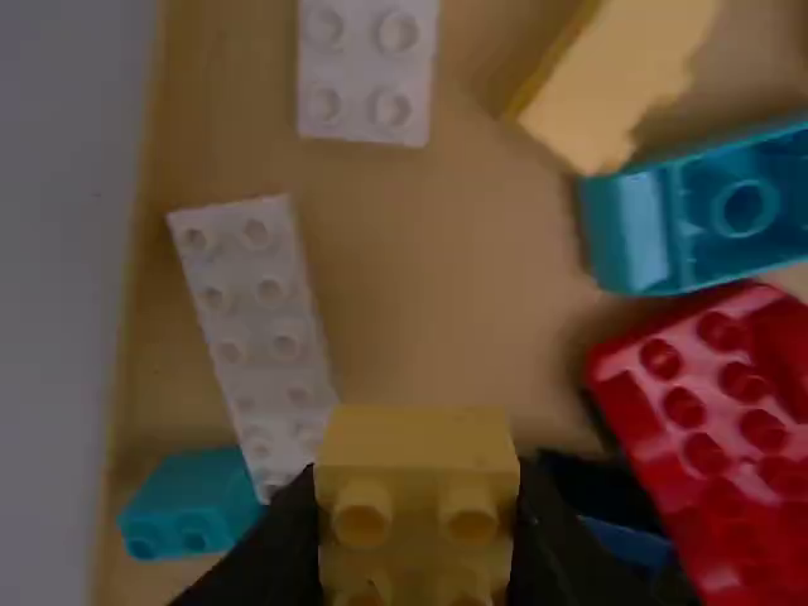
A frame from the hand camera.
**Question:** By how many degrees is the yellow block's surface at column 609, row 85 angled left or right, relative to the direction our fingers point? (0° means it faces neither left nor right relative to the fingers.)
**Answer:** 0 degrees.

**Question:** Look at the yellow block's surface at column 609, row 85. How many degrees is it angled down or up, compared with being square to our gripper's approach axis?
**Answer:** Up by 5 degrees.

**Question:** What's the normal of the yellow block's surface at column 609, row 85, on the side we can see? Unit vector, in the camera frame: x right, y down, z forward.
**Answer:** [-0.02, 0.35, -0.94]

